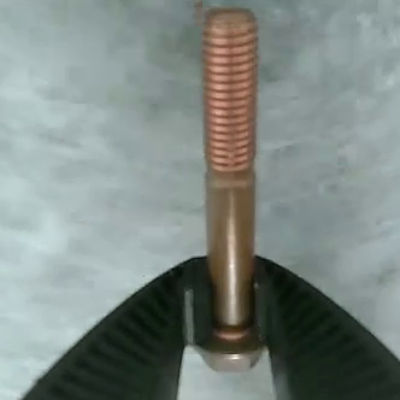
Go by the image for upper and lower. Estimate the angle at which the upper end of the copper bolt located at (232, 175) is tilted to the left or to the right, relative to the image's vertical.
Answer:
1° right.
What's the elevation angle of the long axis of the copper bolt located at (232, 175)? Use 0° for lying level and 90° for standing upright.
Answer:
8°.
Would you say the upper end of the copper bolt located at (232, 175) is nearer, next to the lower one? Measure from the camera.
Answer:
Yes.
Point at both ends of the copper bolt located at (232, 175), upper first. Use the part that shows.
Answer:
(234, 8) and (230, 340)
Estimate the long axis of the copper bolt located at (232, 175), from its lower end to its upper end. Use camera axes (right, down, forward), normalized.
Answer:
[-0.01, -0.92, -0.40]
